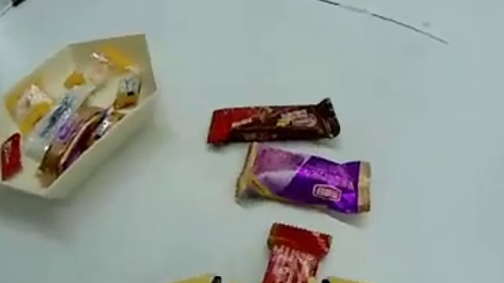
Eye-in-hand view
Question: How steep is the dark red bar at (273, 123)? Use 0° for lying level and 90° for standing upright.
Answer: 1°

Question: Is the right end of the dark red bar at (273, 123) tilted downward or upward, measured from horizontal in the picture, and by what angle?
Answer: upward by 2°

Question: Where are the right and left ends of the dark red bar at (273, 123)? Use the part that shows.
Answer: (339, 121) and (206, 126)

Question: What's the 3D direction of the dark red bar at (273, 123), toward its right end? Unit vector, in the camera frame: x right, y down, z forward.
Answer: (1.00, -0.03, -0.07)

